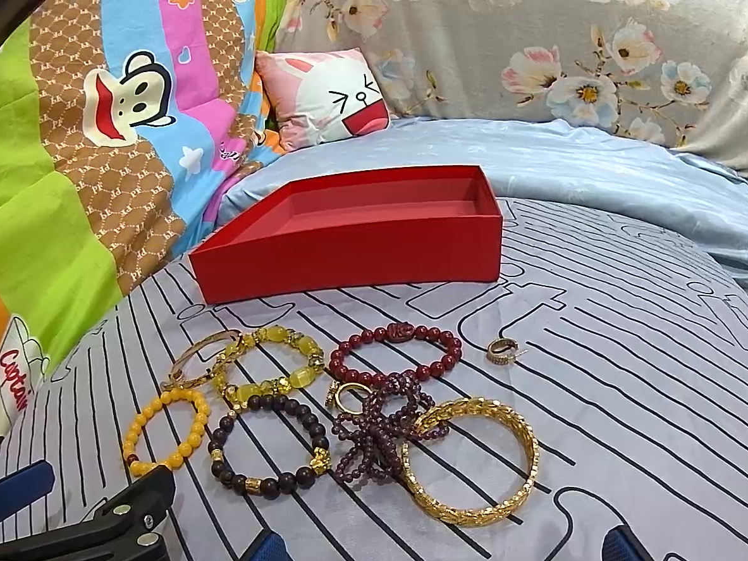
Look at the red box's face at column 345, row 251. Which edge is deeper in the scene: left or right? left
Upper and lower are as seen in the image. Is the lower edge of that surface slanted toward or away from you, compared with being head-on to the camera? away
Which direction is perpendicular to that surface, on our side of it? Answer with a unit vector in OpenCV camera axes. (-0.14, 0.47, -0.87)
